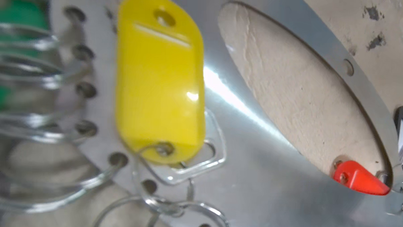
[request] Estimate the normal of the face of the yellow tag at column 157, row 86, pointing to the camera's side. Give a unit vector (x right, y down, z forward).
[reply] x=0.15, y=-0.40, z=-0.91
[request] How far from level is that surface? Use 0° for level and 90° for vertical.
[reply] 4°
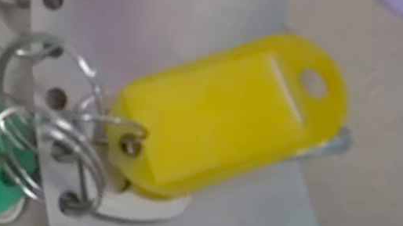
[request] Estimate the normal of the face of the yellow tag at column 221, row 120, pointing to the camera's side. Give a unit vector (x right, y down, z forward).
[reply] x=0.38, y=-0.29, z=-0.88
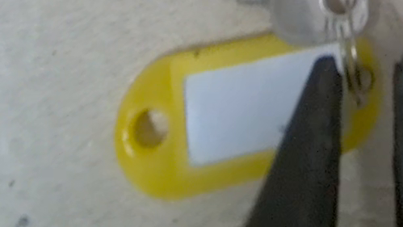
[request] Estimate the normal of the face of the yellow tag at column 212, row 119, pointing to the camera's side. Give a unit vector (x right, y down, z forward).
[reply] x=-0.03, y=0.29, z=-0.96
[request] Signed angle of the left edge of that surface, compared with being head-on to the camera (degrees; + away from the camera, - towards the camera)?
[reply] 0
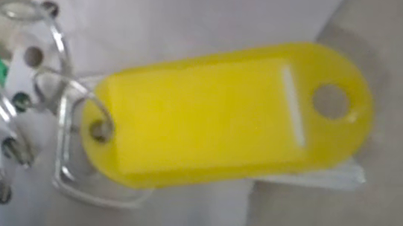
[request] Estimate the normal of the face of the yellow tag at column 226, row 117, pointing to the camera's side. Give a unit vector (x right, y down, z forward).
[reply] x=0.25, y=-0.11, z=-0.96
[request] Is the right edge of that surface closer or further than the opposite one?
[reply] Further
